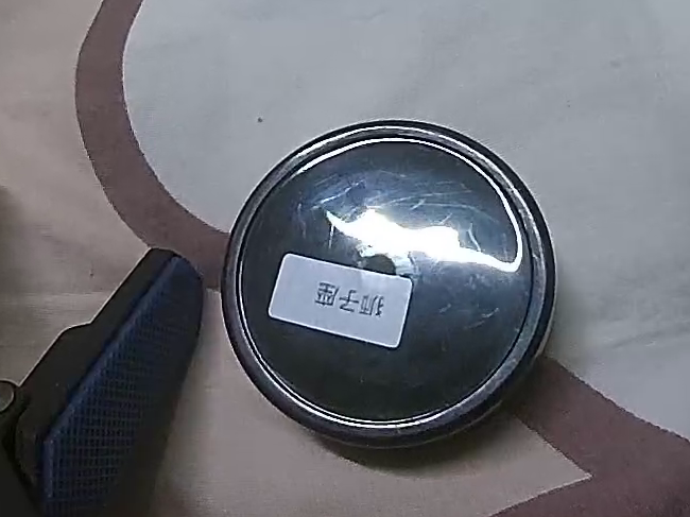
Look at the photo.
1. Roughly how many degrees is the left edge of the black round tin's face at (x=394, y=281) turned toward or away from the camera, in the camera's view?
12° away from the camera
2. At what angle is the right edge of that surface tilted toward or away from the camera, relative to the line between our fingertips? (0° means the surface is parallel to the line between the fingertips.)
5° toward the camera
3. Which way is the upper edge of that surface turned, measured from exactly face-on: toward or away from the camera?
Away from the camera
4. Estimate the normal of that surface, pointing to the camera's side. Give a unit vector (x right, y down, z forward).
x=-0.27, y=-0.24, z=-0.93
